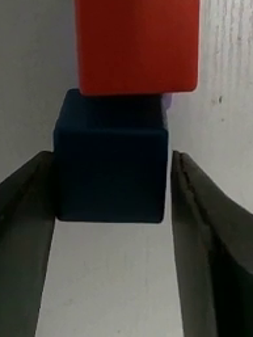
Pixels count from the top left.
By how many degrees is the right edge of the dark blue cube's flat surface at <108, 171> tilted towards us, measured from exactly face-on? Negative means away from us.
0
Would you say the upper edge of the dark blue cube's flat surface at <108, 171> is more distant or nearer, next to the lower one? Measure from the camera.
Nearer
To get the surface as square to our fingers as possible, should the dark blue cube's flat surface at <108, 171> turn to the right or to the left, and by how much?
Turn it 3° left
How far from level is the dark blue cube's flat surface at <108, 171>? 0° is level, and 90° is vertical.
1°
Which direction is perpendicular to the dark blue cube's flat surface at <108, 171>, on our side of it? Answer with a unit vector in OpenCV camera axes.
x=0.03, y=0.47, z=-0.88
